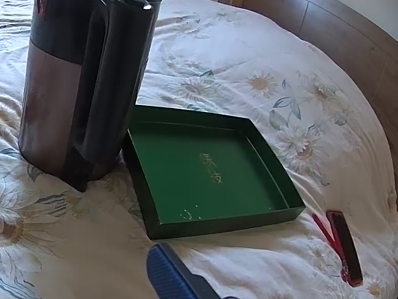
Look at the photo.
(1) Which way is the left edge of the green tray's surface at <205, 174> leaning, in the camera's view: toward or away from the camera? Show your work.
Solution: Normal (right, down, forward): x=0.42, y=-0.73, z=-0.54
Result: toward
